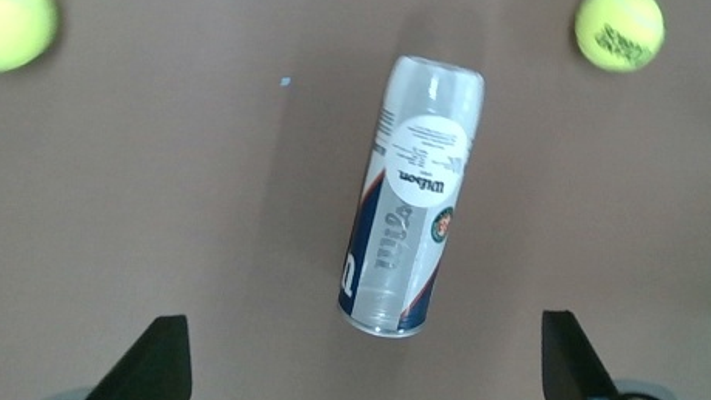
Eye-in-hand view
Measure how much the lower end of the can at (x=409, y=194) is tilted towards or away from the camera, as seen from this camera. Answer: Away from the camera by 17°
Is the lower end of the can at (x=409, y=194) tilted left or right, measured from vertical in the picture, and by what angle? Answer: Left by 13°
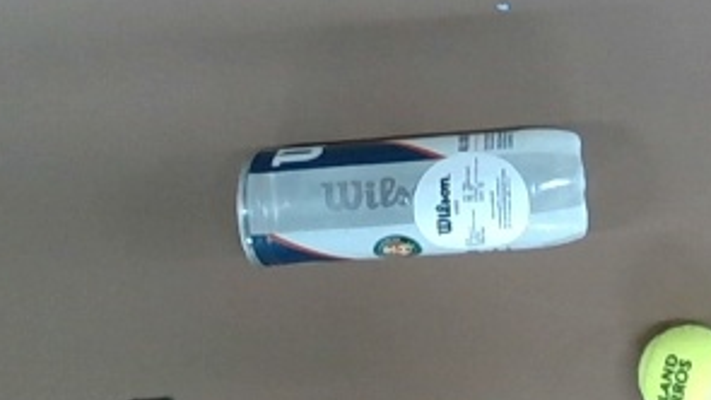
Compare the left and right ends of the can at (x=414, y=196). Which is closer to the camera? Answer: The right end
